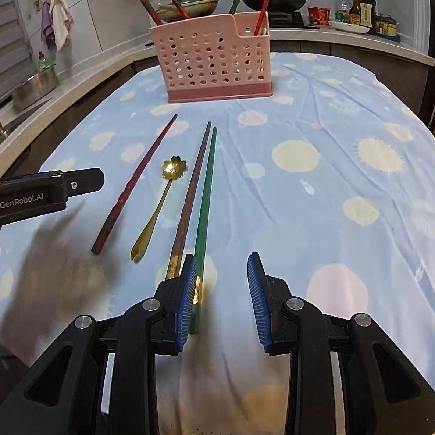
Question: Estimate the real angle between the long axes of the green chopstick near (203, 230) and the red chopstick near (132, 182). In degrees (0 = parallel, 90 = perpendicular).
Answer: 9 deg

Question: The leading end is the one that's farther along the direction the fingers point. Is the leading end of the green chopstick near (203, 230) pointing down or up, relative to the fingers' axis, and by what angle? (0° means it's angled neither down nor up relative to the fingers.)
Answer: 34 deg up

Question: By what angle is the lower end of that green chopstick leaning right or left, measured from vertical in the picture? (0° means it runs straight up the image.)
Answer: 5 deg left

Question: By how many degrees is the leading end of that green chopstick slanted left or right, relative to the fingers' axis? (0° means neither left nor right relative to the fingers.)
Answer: 2 deg right

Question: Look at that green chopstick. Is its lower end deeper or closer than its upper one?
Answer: closer

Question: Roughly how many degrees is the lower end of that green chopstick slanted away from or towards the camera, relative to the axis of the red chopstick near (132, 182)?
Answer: 4 deg towards

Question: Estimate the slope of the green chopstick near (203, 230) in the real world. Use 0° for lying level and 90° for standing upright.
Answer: 1 deg

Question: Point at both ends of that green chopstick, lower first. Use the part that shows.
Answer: (194, 334) and (214, 126)

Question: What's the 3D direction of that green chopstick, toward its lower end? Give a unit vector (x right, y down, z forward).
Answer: (-0.04, 0.78, -0.62)

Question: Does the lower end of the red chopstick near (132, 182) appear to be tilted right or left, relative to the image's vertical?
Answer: left

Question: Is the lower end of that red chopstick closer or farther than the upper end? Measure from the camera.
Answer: closer

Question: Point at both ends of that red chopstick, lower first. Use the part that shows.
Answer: (94, 253) and (177, 114)

